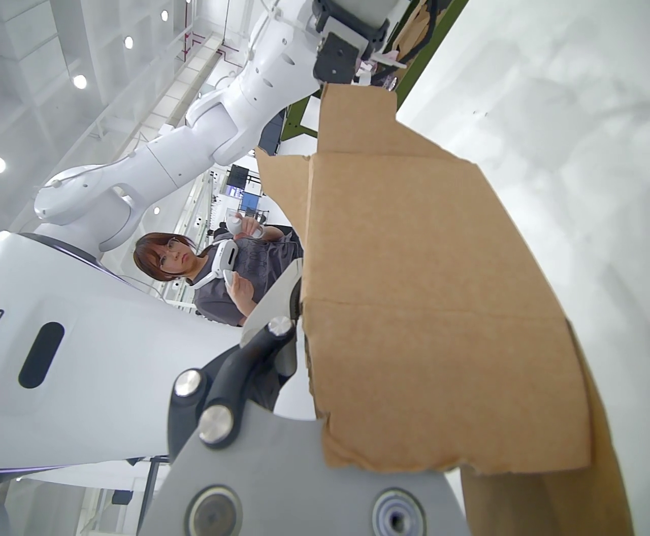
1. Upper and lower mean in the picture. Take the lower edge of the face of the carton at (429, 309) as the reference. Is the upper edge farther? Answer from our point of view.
Yes
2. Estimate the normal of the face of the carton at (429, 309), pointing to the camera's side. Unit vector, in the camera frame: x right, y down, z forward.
x=0.07, y=-0.56, z=-0.83
